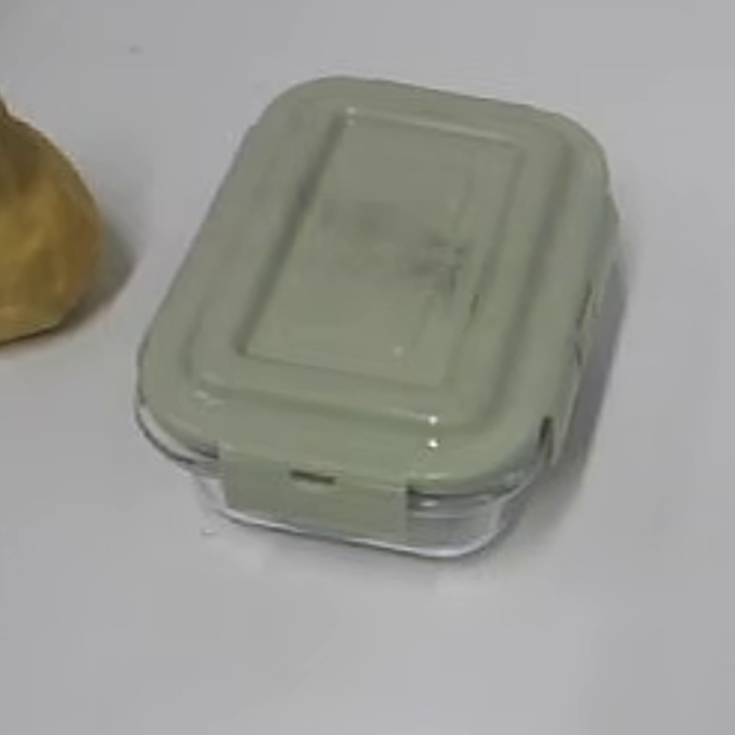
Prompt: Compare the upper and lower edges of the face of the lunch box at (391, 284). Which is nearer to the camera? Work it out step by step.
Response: Normal (right, down, forward): [-0.05, -0.66, -0.75]
Result: lower

